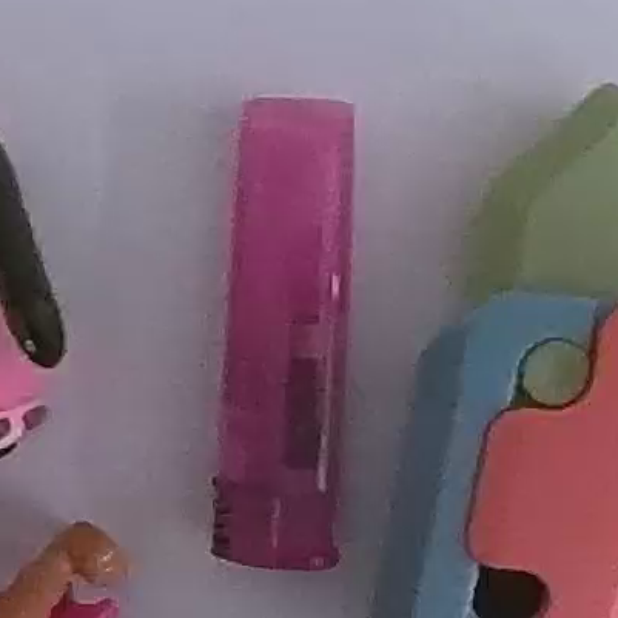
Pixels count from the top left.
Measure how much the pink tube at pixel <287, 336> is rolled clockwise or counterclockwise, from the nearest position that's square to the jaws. CW by 2°.
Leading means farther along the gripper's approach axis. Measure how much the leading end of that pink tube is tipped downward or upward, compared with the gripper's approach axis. Up by 50°.
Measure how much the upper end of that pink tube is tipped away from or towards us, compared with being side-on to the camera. Towards by 4°.
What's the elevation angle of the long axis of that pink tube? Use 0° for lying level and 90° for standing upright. 1°.
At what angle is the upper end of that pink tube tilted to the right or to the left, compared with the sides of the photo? Right by 2°.
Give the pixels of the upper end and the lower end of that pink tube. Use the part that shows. <293, 98> and <279, 570>
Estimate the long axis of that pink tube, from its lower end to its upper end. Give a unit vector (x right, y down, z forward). x=0.02, y=-1.00, z=-0.04
